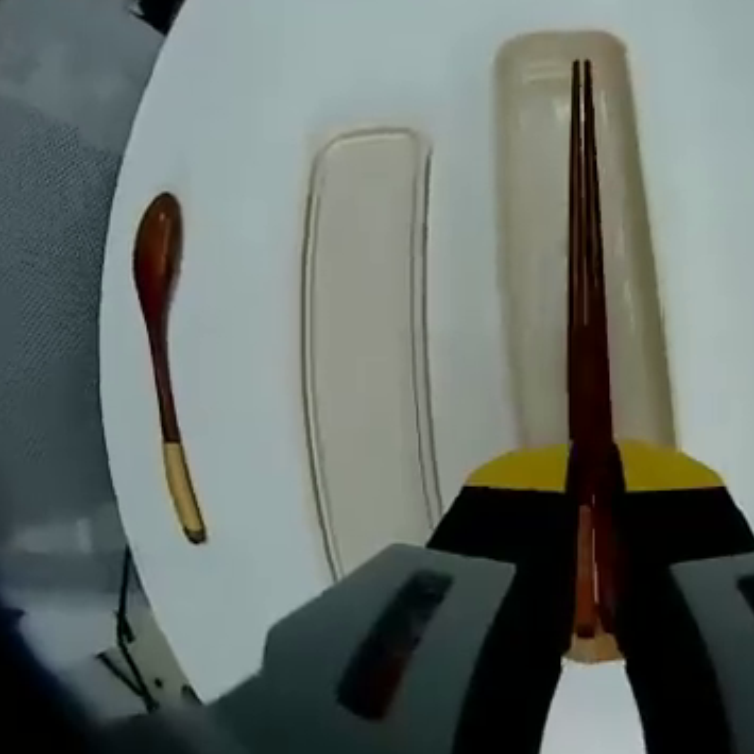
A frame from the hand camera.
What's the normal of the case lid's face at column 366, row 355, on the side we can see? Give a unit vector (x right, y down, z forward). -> [-0.42, 0.05, -0.91]
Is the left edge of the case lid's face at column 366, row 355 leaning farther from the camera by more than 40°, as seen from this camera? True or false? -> False
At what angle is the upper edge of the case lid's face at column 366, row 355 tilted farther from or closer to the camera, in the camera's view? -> 0°
